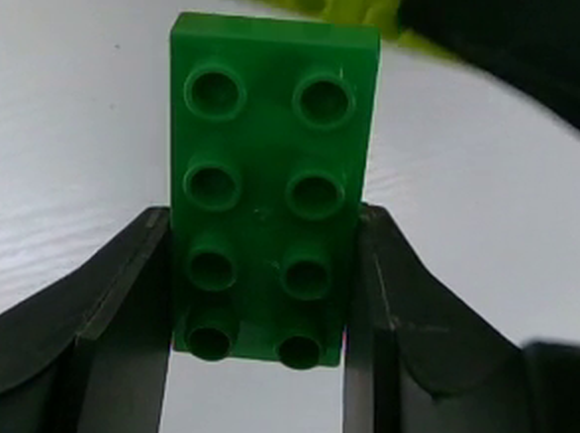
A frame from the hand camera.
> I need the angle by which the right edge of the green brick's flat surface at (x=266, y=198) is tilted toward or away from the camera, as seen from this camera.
Toward by 7°
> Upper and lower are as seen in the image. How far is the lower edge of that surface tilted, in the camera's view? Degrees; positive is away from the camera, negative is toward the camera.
31
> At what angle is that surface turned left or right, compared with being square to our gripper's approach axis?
Left by 5°
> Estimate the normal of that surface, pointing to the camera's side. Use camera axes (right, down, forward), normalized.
(-0.07, 0.53, -0.85)
